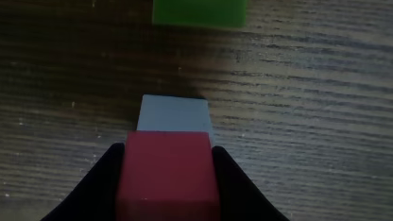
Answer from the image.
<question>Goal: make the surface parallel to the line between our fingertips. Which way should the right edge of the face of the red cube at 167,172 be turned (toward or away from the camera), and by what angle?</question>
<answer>Turn it 2° toward the camera.</answer>
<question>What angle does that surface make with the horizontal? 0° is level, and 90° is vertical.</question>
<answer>80°.</answer>
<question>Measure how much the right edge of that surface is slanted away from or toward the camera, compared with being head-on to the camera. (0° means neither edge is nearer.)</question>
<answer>2° away.</answer>
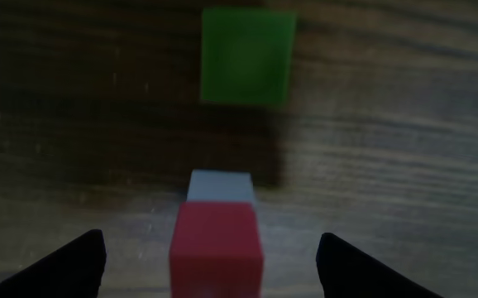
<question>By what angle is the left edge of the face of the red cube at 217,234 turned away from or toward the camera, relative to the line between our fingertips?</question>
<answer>1° toward.</answer>
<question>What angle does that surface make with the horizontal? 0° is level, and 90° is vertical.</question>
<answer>88°.</answer>
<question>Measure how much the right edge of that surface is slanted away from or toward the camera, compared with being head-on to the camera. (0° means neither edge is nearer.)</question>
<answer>2° away.</answer>
